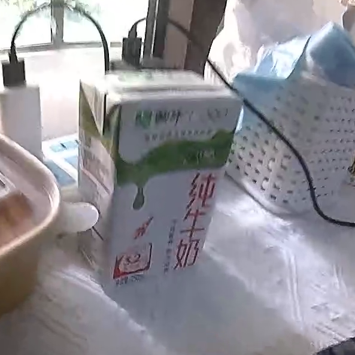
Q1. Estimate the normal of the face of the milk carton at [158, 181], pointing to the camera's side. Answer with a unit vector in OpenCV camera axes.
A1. x=0.52, y=0.50, z=-0.70

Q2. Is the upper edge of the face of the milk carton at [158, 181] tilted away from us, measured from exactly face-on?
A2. no

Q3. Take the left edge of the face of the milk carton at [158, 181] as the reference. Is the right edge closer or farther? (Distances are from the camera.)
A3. farther

